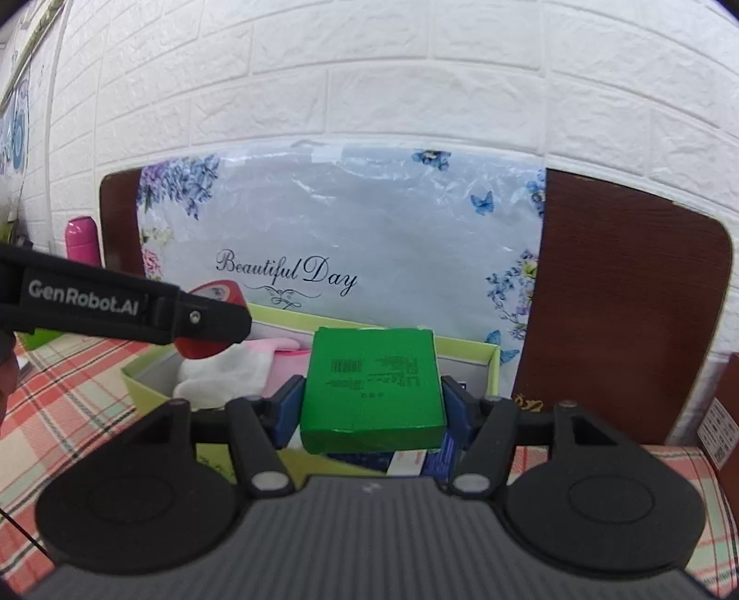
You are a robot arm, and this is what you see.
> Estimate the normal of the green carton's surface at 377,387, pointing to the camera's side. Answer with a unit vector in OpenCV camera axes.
x=-0.05, y=-0.79, z=-0.61
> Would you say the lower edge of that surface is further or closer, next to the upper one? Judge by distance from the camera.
closer
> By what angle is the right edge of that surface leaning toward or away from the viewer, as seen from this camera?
toward by 2°
